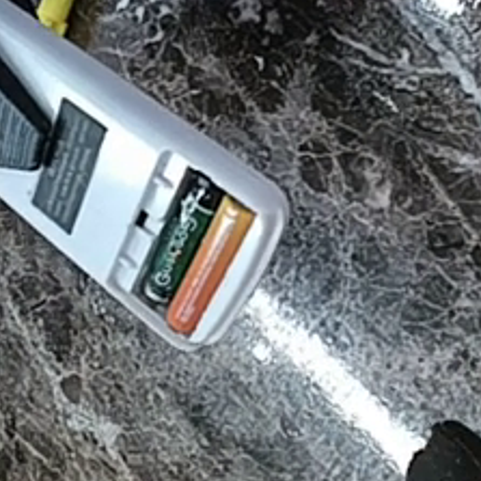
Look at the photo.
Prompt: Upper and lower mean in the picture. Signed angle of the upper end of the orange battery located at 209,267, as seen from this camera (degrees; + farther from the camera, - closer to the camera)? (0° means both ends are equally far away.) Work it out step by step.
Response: Ends: upper 241,202; lower 176,331
Axis, lower to upper (right, down, forward): [0.39, -0.77, -0.50]
Result: -34

